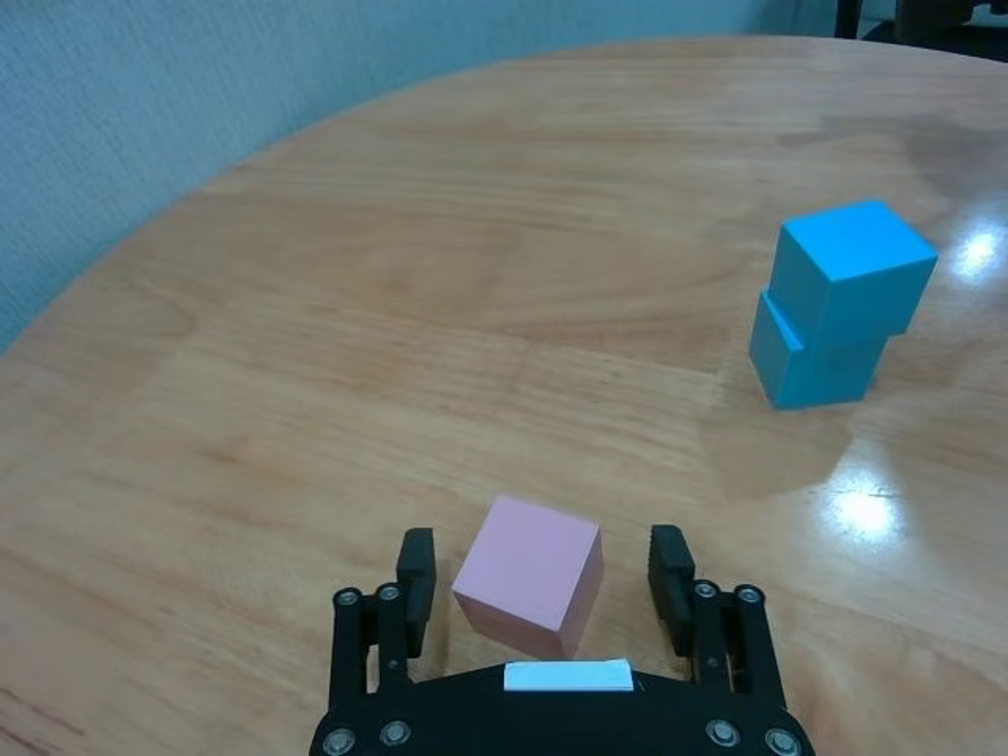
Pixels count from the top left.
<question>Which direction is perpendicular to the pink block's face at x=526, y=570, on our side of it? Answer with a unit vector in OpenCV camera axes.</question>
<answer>x=-0.15, y=-0.66, z=-0.74</answer>
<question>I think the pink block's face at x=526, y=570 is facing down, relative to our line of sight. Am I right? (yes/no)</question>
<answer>no</answer>
